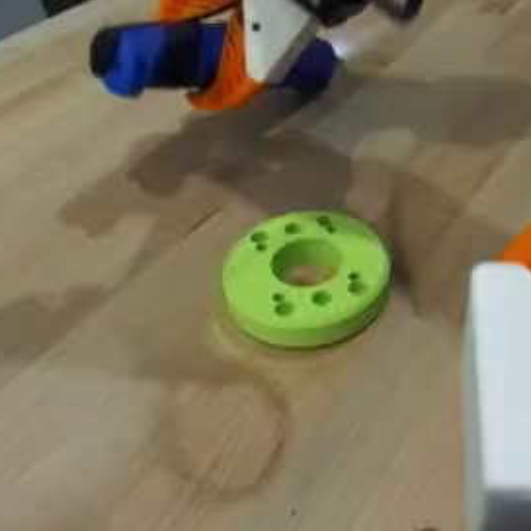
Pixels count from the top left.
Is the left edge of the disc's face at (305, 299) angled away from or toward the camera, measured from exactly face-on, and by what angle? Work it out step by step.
Normal (right, down, forward): x=-0.12, y=-0.71, z=-0.69
Result: 7° away from the camera
